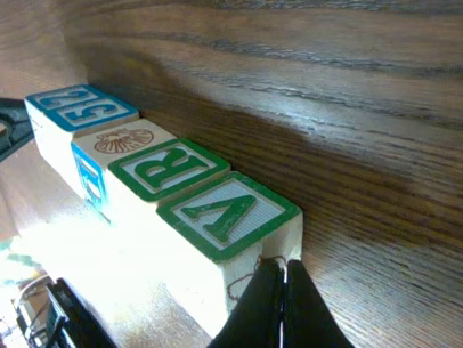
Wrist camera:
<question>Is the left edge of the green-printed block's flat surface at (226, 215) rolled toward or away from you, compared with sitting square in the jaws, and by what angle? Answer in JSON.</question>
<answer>{"direction": "none", "degrees": 0}</answer>
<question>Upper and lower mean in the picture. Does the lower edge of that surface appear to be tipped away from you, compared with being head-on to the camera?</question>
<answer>No</answer>
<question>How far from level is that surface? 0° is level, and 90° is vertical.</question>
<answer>86 deg</answer>
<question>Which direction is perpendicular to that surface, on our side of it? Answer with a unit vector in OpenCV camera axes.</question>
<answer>(-0.06, -0.83, -0.56)</answer>
